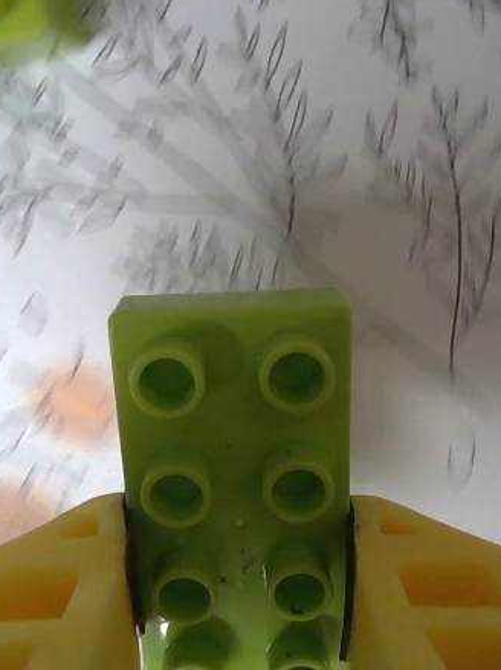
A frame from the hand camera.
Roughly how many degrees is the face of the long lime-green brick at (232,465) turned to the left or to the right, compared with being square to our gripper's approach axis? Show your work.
Normal (right, down, forward): (0.03, 0.26, -0.96)
Fingers: (-0.04, -0.47, 0.88)
Result: 0°
